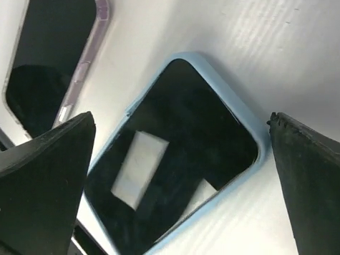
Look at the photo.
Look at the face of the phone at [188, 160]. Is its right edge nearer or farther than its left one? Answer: Nearer.
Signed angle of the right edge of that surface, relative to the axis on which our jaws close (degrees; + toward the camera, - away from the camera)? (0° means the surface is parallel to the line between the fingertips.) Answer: 29
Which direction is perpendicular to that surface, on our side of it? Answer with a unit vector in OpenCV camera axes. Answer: (-0.53, 0.31, -0.79)
